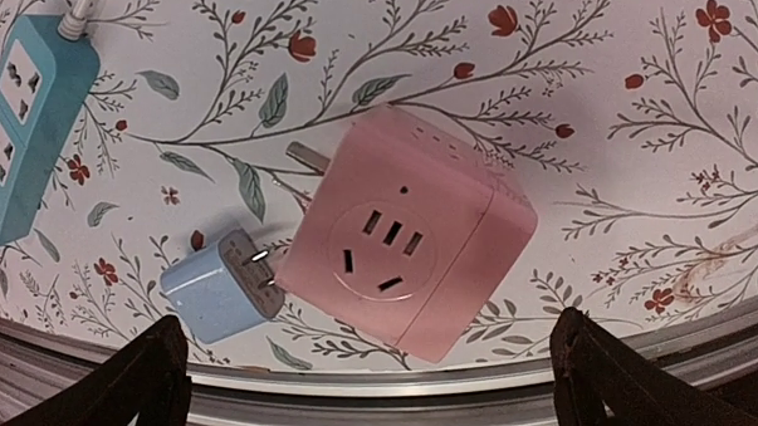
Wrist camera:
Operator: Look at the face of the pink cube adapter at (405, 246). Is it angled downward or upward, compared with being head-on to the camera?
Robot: down
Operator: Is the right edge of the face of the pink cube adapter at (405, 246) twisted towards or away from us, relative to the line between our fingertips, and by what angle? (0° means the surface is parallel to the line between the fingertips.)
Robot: towards by 11 degrees
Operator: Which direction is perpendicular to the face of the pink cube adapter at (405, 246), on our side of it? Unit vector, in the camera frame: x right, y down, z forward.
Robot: (-0.16, 0.32, -0.93)
